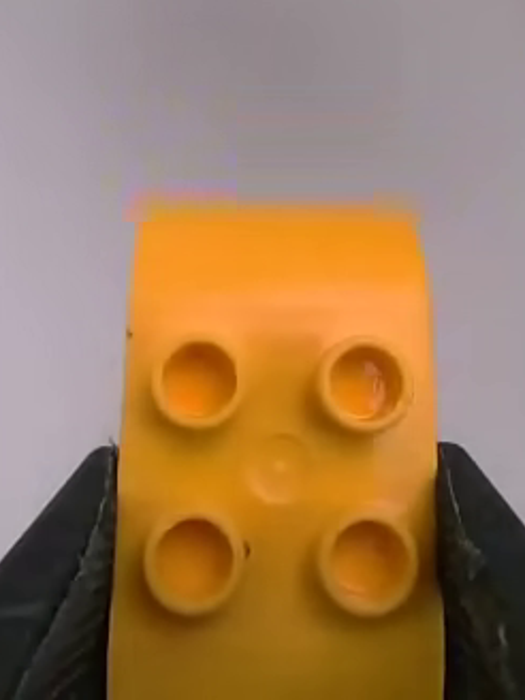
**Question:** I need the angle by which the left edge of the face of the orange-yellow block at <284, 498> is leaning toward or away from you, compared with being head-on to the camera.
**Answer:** 2 deg toward

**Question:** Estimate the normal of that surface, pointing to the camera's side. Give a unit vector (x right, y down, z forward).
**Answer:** x=0.01, y=-0.05, z=-1.00

